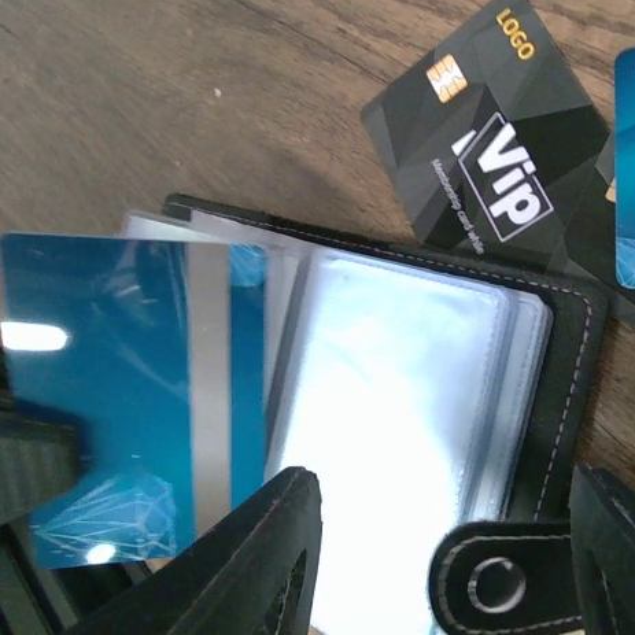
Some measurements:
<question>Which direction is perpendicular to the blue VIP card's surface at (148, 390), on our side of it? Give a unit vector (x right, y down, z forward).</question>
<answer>x=0.05, y=0.29, z=-0.95</answer>
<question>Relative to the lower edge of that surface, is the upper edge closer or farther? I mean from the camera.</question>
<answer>closer</answer>
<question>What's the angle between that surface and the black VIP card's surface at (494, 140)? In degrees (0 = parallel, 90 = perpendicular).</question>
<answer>47°</answer>
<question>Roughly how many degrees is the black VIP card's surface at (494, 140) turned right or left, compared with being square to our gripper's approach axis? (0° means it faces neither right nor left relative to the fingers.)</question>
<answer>30° left</answer>
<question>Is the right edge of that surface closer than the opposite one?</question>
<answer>yes</answer>
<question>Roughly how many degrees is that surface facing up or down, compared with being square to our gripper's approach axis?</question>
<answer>29° up</answer>
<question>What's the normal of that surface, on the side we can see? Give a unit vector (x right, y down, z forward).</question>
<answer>x=-0.64, y=-0.05, z=-0.77</answer>
